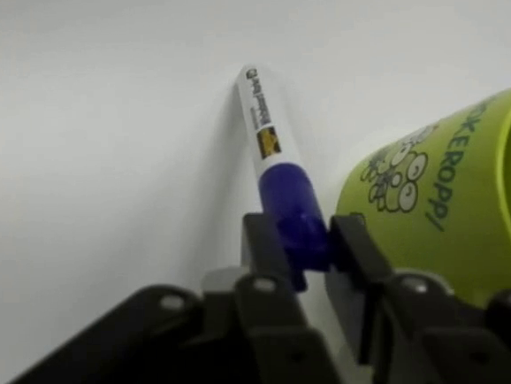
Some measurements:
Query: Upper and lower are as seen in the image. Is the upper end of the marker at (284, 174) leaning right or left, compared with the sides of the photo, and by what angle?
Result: left by 17 deg
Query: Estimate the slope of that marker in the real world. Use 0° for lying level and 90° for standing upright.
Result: 45 deg
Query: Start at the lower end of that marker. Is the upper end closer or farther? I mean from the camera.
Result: farther
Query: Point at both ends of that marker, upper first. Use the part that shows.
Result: (251, 64) and (318, 285)
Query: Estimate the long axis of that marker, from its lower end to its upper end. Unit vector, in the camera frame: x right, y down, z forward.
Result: x=-0.12, y=-0.55, z=0.83
